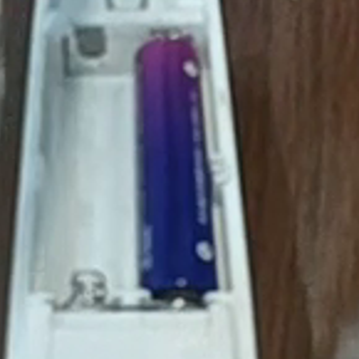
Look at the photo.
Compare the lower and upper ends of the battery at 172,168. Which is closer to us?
the lower end

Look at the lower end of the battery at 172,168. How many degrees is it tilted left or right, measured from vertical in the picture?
right by 4 degrees

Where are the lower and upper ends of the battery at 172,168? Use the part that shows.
180,301 and 163,35

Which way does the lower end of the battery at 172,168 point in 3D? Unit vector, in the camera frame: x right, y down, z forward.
[0.06, 0.81, -0.58]

